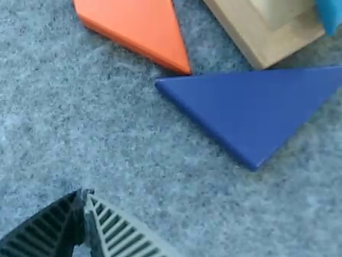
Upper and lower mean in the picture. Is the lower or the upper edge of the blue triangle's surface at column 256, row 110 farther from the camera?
Upper
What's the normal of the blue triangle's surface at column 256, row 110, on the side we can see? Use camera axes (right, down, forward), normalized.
(0.03, -0.13, -0.99)
